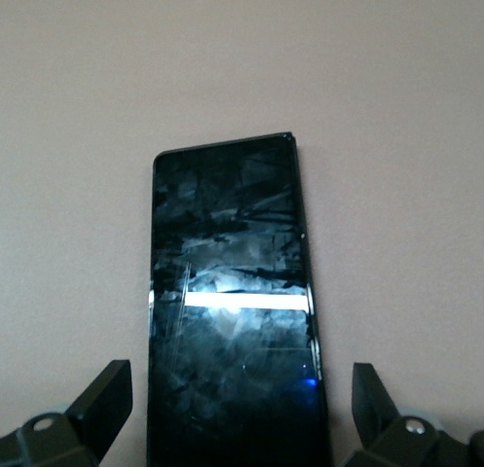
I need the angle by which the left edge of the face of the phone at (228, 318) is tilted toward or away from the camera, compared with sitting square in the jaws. Away from the camera by 7°.
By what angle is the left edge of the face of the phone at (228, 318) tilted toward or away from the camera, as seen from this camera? Away from the camera by 13°.
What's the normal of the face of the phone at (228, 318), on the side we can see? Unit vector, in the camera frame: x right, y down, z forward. [-0.19, -0.29, -0.94]
